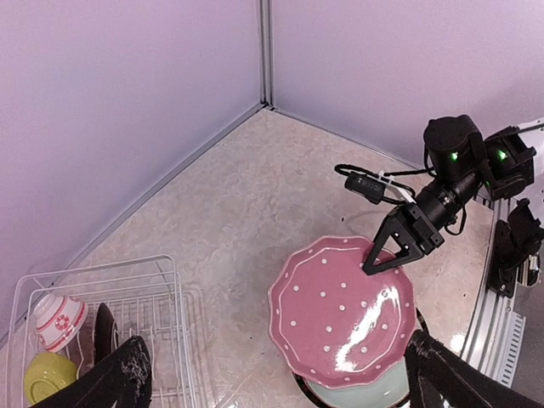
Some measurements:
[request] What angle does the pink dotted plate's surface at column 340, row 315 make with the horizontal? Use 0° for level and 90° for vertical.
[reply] 20°
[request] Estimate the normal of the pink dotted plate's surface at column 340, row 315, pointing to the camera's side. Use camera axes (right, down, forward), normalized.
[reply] [0.02, -0.35, -0.94]
